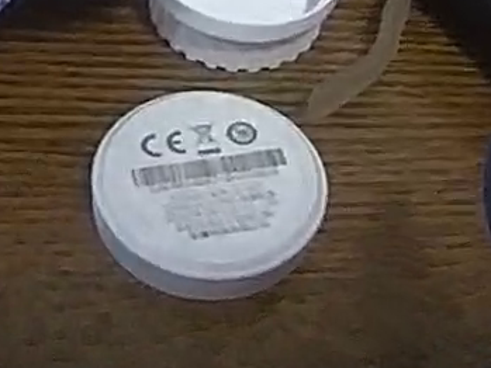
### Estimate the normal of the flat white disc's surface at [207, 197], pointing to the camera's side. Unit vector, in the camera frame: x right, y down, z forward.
[0.14, -0.56, -0.81]

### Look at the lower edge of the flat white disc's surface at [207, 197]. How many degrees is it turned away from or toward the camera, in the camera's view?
toward by 34°

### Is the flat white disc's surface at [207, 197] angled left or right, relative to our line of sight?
right

